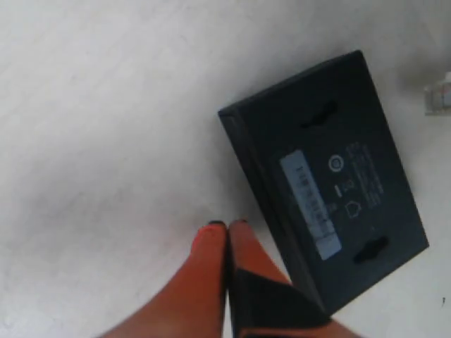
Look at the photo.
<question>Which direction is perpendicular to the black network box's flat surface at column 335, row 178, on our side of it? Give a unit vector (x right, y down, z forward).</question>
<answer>(0.28, 0.09, -0.96)</answer>
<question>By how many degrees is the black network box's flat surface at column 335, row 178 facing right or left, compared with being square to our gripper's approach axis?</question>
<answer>right by 17 degrees</answer>
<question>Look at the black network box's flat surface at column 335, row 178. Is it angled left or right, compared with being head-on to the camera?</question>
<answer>right</answer>
